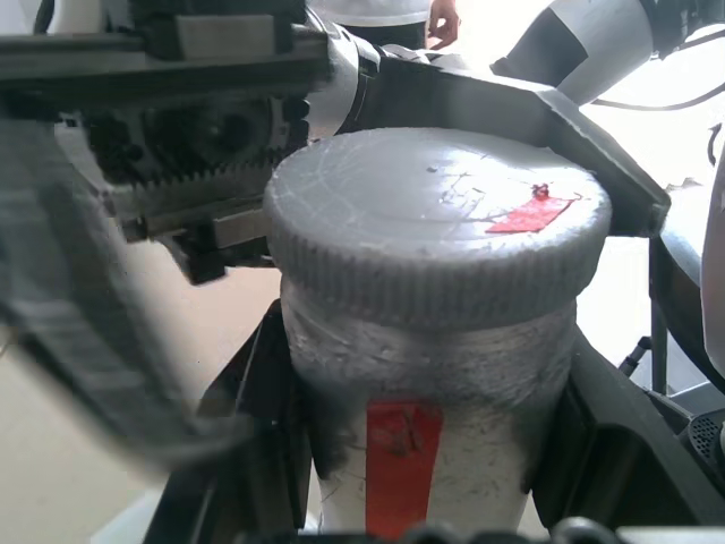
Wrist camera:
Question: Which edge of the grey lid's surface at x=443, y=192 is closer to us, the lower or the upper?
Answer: Lower.

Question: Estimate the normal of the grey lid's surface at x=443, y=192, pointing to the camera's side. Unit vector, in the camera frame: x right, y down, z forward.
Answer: (0.00, -0.75, -0.66)

